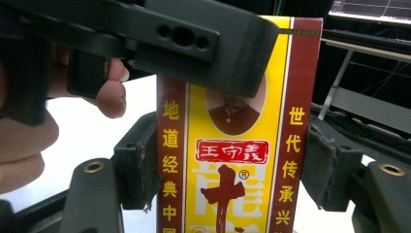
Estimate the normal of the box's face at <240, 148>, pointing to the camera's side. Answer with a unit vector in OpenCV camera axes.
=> x=0.02, y=0.18, z=-0.98
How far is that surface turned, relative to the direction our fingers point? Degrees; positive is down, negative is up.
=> -8
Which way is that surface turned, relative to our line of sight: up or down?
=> Down
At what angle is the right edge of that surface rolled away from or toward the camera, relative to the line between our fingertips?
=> Away by 1 degree
